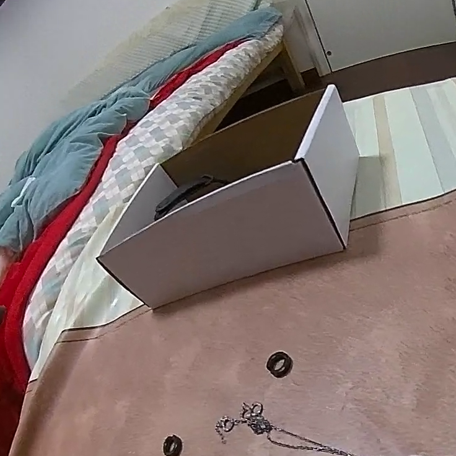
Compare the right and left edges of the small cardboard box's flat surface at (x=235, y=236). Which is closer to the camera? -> Right
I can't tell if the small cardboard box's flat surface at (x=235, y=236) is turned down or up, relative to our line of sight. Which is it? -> Down
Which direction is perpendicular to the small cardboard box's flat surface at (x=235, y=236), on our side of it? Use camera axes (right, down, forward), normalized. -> x=-0.25, y=0.66, z=-0.71
